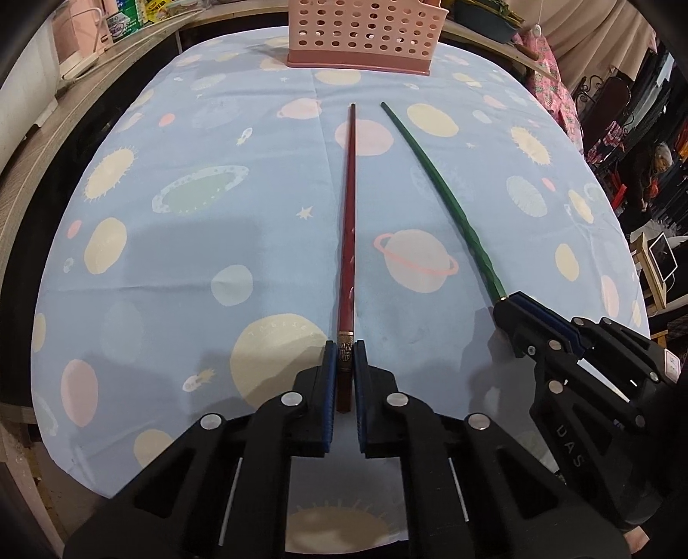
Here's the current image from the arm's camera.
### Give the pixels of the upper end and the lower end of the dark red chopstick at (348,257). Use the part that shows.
(352,103) and (342,412)

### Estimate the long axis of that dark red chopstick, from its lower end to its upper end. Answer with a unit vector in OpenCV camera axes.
[0.04, -0.92, 0.38]

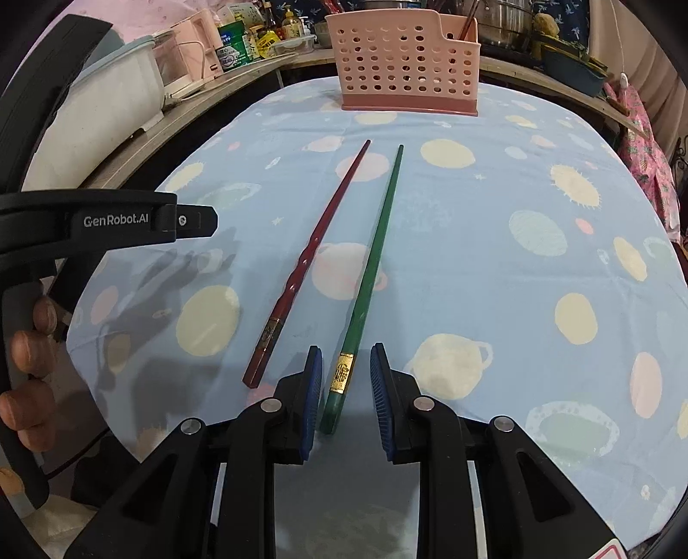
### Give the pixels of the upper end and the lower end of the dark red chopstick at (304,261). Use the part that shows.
(369,140) and (247,386)

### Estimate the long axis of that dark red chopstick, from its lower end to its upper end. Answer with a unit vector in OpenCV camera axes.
[0.31, -0.81, 0.50]

